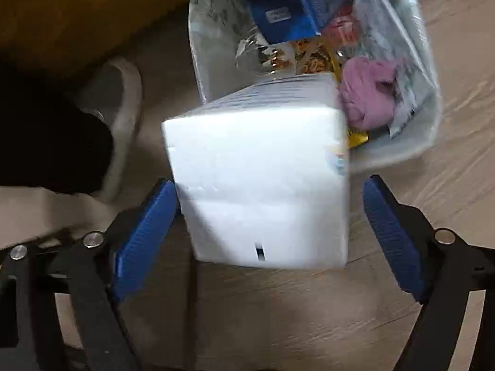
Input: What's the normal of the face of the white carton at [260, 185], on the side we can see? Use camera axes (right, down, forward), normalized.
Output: [-0.27, 0.39, -0.88]
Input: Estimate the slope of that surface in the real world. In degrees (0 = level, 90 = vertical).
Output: 14 deg
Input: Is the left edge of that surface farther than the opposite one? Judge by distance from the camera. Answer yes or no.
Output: yes
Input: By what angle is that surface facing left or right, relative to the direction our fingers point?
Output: 11 deg left
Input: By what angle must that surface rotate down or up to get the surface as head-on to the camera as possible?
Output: turn it 24 deg up
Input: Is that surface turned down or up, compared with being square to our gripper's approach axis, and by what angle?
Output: 7 deg up
